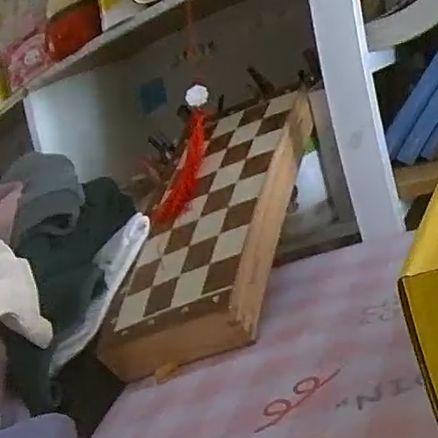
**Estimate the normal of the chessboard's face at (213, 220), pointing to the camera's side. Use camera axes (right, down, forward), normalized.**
x=-0.50, y=-0.69, z=-0.53

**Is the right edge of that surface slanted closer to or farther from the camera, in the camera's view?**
Closer.

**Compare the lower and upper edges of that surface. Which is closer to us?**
Lower.

